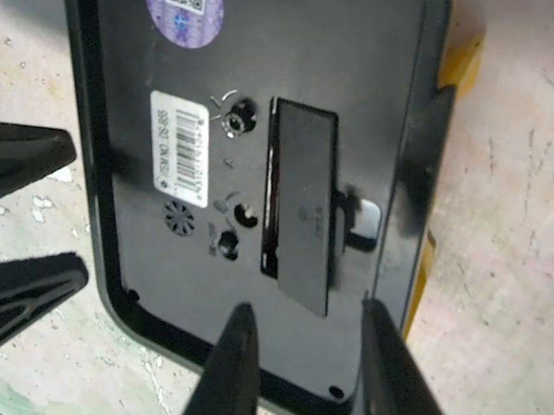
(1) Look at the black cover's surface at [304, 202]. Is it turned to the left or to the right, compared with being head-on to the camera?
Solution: Left.
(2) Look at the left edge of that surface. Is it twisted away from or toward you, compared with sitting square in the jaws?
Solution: Away.
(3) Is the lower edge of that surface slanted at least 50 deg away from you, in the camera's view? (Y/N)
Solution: N
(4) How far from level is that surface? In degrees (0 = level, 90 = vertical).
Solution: 2 deg.
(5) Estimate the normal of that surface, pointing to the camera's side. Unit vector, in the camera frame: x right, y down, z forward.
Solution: x=-0.43, y=0.52, z=-0.74
